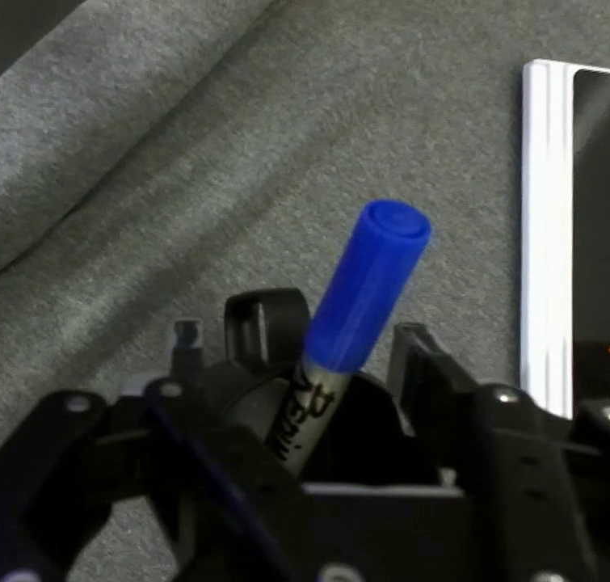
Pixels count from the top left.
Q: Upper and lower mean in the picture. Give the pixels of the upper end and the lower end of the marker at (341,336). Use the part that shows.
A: (402,203) and (280,467)
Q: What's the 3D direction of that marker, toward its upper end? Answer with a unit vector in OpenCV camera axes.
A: x=0.26, y=-0.71, z=-0.65
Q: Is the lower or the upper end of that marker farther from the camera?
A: lower
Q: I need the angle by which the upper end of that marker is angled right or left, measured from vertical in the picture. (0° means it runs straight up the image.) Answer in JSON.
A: {"direction": "right", "degrees": 25}
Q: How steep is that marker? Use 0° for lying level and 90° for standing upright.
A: 49°
